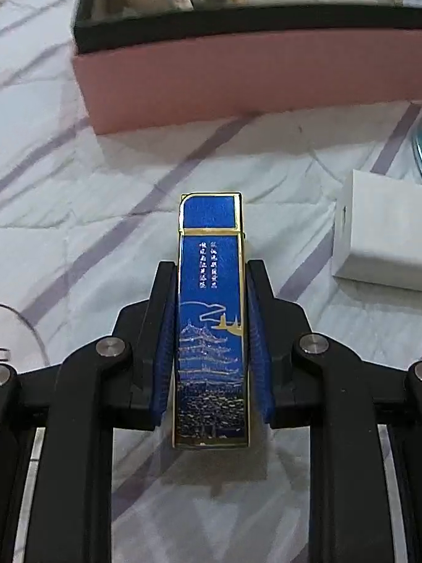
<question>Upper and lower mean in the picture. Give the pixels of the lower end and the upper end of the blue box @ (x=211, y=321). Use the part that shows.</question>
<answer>(x=216, y=448) and (x=207, y=193)</answer>
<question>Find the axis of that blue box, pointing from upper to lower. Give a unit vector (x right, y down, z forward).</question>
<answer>[0.03, 0.96, -0.28]</answer>
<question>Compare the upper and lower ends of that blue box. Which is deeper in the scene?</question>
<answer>the upper end</answer>
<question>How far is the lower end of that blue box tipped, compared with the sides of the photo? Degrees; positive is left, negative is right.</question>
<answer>-2</answer>
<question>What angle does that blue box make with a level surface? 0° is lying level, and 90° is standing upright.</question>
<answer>4 degrees</answer>
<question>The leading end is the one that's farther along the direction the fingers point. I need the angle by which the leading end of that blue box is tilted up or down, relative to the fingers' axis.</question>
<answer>up by 42 degrees</answer>
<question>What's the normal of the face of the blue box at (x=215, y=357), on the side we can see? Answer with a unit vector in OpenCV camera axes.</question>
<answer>[0.00, -0.27, -0.96]</answer>
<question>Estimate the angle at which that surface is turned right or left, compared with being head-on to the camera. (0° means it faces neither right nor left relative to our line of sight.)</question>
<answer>right by 1 degree</answer>
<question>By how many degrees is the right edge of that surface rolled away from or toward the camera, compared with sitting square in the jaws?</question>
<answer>toward the camera by 1 degree</answer>
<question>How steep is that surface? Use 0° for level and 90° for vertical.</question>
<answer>5 degrees</answer>
